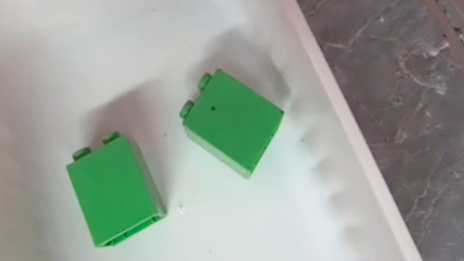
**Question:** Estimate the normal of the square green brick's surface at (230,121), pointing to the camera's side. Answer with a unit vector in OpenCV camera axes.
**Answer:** x=-0.01, y=-0.19, z=-0.98

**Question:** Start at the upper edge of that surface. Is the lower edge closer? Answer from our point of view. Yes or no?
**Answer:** yes

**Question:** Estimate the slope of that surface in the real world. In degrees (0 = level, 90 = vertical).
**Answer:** 1 degree

